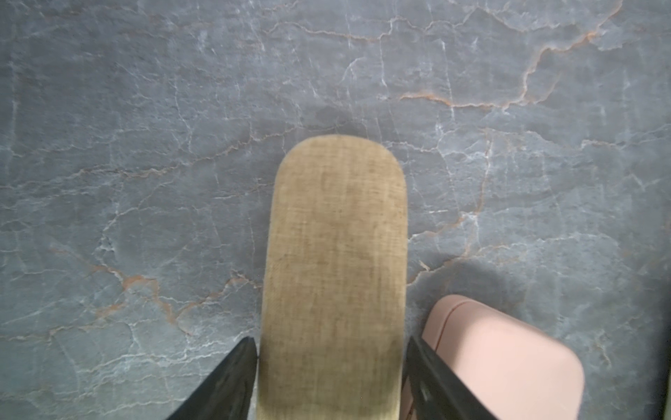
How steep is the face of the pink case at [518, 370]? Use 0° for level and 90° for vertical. 2°
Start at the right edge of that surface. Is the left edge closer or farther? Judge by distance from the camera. Closer
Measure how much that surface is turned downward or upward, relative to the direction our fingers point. 30° up
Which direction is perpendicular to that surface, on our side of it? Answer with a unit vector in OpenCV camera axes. [0.14, -0.07, -0.99]
